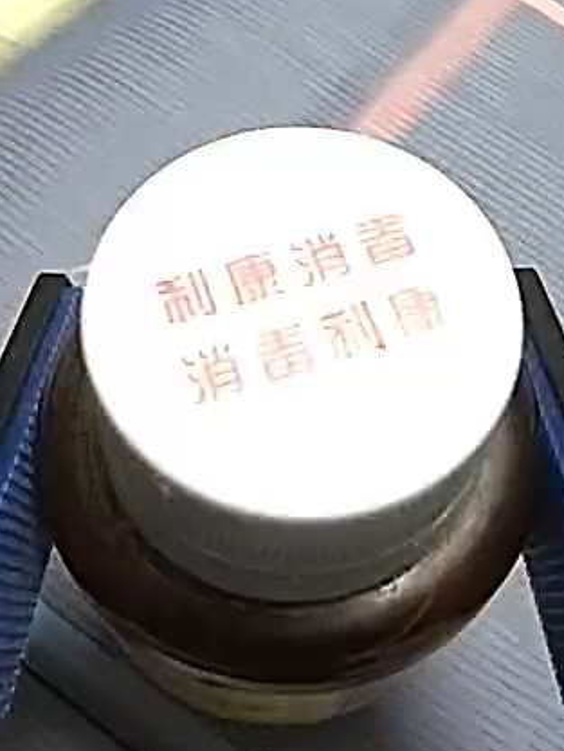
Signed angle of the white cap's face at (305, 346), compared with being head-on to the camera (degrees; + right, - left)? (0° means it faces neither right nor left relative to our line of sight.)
1
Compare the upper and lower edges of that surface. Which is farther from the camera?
Upper.
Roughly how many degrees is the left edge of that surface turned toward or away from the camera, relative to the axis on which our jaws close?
0 degrees.
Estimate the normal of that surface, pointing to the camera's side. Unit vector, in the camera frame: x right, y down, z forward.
x=0.00, y=-0.33, z=-0.94
